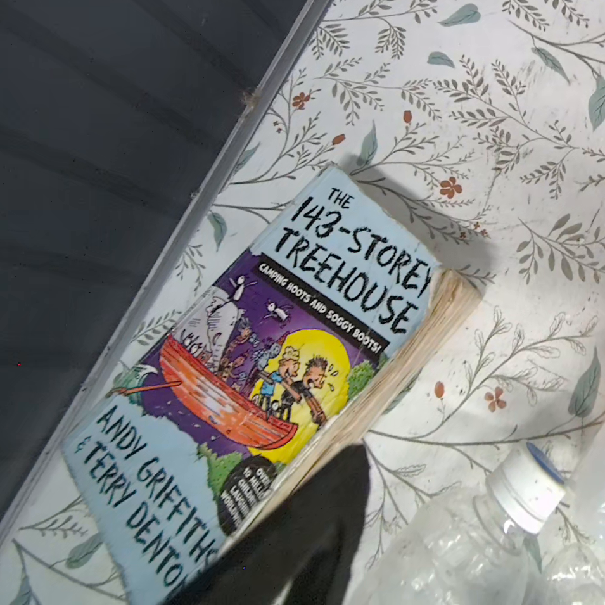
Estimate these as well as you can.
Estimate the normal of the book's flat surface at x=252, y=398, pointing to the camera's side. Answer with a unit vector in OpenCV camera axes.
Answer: x=-0.63, y=-0.27, z=-0.72
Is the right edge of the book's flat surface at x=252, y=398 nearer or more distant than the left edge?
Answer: nearer
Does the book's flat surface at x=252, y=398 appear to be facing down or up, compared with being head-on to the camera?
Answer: up
